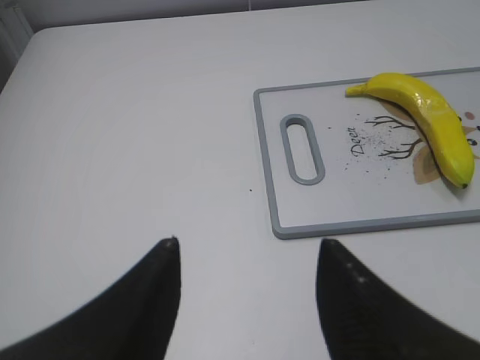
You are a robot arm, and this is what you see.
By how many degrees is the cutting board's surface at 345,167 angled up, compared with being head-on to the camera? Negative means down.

39

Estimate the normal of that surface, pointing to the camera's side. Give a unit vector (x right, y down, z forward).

x=-0.06, y=-0.59, z=-0.80

